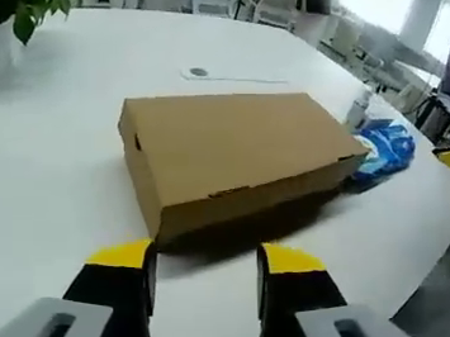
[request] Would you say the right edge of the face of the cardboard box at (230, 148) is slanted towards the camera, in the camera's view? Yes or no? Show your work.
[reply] Normal (right, down, forward): [0.25, -0.68, -0.69]
Result: No
